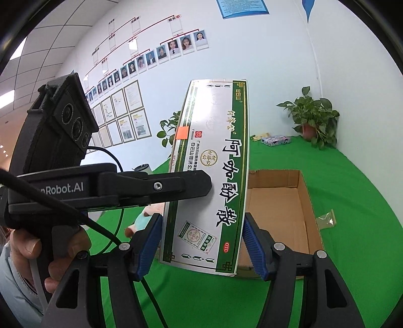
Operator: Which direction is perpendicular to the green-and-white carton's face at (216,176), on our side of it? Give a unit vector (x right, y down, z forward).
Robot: [-0.20, -0.31, -0.93]
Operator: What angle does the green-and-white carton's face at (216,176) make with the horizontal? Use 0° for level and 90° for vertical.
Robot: 49 degrees
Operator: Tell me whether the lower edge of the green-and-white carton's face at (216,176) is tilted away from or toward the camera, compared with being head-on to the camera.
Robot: Toward
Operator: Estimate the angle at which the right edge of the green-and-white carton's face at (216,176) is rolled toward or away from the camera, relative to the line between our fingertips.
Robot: 12 degrees toward
